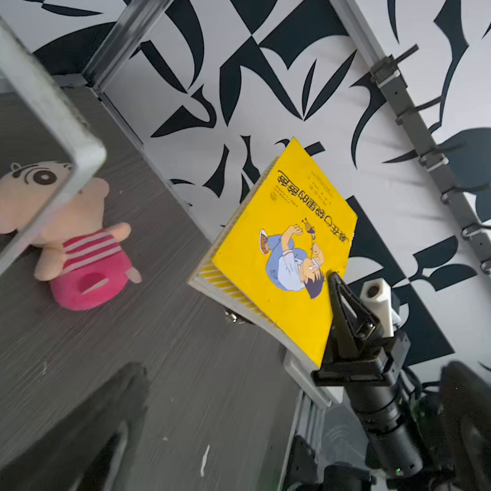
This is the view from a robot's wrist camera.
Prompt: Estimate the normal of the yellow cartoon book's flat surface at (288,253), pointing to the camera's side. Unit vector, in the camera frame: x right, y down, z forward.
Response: x=0.57, y=-0.31, z=-0.76

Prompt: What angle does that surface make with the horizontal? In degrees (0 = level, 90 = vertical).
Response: 14 deg

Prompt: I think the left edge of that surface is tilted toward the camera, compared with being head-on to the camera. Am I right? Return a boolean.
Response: True

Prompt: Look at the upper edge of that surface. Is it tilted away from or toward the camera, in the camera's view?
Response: Away from the camera

